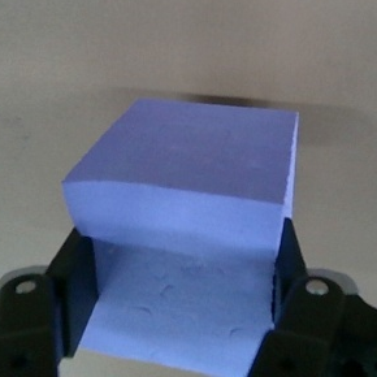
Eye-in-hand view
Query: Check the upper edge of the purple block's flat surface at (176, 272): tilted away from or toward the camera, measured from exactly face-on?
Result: Toward
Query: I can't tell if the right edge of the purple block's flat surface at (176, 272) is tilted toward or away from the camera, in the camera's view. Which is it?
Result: Toward
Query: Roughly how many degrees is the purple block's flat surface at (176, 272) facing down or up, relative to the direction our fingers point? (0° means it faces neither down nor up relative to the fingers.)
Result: Down by 14 degrees
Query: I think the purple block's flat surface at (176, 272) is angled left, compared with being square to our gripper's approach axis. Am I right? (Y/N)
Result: Y
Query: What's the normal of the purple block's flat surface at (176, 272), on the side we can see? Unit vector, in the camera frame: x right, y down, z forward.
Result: x=-0.22, y=0.52, z=-0.83
